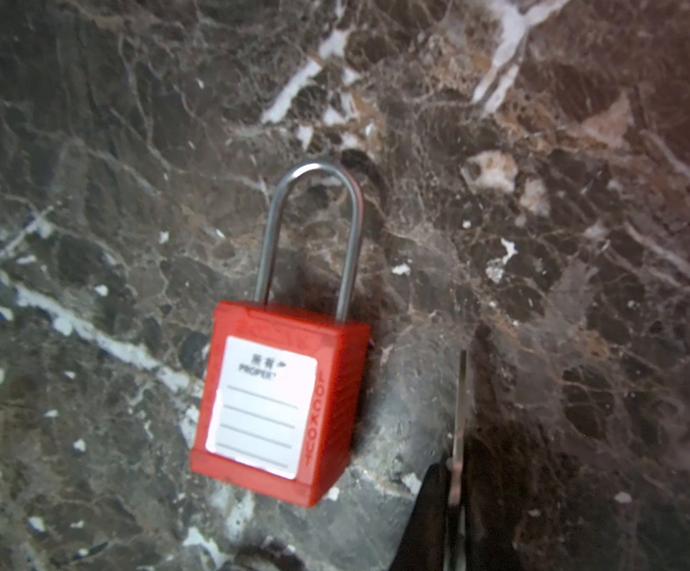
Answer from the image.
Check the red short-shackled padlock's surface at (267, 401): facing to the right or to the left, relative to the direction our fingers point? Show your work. Normal (right, down, forward): x=-0.43, y=-0.03, z=-0.90
Fingers: x=0.27, y=-0.43, z=0.86
Result: Left.
